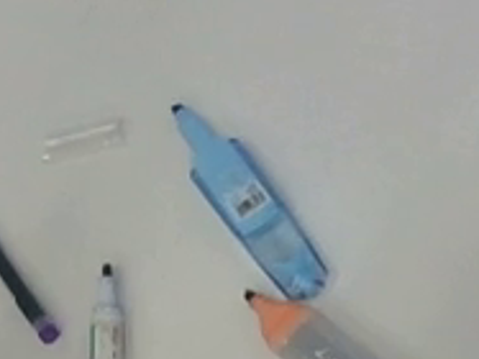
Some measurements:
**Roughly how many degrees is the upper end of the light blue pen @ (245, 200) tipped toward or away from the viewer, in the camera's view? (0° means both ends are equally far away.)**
away by 26°

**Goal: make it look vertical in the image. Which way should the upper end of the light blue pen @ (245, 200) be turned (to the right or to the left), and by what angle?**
turn it right by 36°

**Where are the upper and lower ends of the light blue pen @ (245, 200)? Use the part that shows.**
(174, 104) and (314, 295)

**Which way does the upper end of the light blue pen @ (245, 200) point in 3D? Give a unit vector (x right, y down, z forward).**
x=-0.54, y=-0.71, z=0.46

